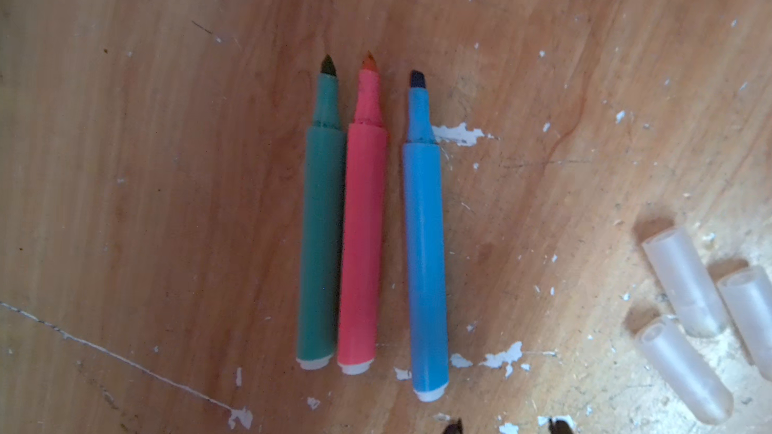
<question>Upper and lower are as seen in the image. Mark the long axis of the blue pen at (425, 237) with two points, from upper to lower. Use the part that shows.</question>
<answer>(417, 71) and (433, 401)</answer>
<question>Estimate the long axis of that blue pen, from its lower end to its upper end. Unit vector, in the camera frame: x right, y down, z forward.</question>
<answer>[-0.05, -1.00, -0.07]</answer>
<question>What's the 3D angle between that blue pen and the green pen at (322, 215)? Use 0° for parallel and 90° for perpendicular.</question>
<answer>9°</answer>
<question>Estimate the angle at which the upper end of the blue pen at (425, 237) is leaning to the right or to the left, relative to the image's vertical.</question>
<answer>Left by 3°</answer>
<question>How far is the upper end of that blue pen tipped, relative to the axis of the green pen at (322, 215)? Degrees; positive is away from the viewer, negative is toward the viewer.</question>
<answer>3</answer>
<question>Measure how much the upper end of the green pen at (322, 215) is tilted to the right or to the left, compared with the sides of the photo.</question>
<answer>Right by 3°</answer>
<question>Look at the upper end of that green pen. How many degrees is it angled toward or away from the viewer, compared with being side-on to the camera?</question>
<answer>Toward by 9°</answer>
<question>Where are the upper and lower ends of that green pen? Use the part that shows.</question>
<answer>(330, 55) and (316, 369)</answer>
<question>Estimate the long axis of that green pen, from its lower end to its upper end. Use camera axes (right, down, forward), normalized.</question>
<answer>[0.08, -0.99, -0.13]</answer>
